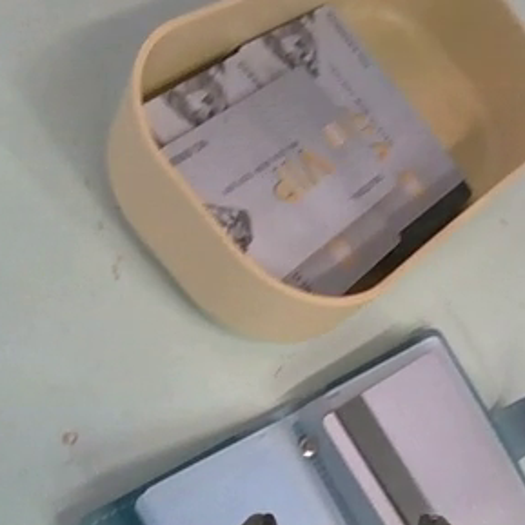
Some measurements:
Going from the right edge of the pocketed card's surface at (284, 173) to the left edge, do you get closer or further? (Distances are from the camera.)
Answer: closer
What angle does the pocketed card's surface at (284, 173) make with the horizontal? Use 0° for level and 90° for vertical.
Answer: 0 degrees
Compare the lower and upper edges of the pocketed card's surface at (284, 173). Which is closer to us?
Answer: lower
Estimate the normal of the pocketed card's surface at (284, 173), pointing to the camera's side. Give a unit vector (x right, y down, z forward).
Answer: x=0.41, y=-0.44, z=-0.80
